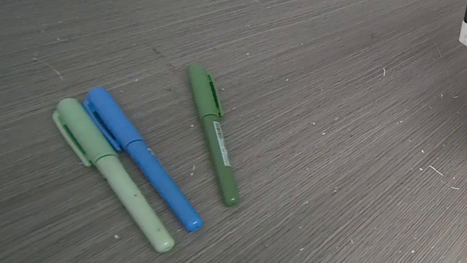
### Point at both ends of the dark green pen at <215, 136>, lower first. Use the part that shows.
<232, 205> and <197, 64>

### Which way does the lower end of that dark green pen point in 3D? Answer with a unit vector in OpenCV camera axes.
(0.18, 0.78, -0.60)

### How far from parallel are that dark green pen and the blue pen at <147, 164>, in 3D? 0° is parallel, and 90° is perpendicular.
20°

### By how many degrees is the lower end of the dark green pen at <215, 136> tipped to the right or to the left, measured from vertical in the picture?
14° right

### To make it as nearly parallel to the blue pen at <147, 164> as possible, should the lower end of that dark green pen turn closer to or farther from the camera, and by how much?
turn it 2° farther from the camera

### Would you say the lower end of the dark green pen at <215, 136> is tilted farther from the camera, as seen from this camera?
no

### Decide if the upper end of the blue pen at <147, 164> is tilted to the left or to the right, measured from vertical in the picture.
left

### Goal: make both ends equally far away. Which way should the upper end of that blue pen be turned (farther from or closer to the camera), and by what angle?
turn it 37° closer to the camera

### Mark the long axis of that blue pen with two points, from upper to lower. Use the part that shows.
<87, 90> and <198, 227>

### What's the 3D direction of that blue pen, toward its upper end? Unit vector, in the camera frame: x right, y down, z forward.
(-0.50, -0.66, 0.57)

